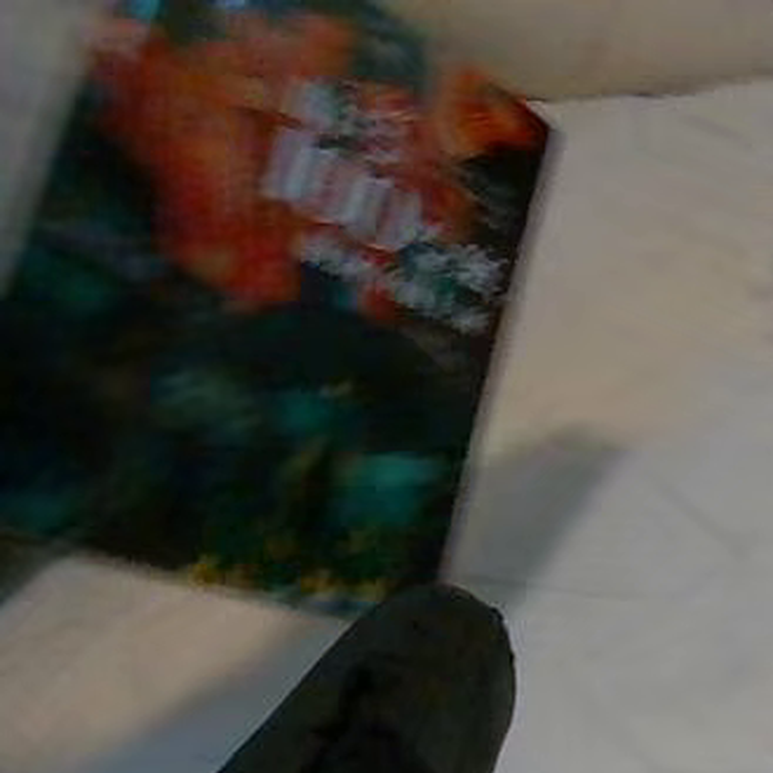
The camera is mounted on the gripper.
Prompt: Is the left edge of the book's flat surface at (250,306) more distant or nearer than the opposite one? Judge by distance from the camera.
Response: nearer

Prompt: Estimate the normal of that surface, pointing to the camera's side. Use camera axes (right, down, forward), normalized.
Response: (0.40, -0.07, -0.91)

